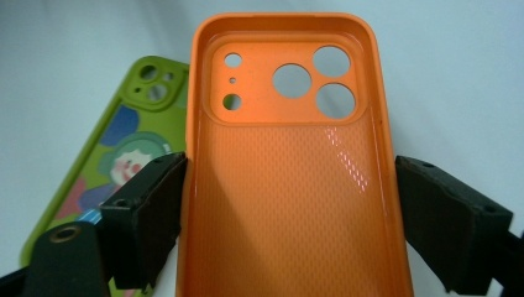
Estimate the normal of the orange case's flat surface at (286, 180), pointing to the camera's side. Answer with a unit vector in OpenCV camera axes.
x=0.01, y=-0.28, z=-0.96
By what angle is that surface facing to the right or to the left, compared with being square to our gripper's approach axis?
0°
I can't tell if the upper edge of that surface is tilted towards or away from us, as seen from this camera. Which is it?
away
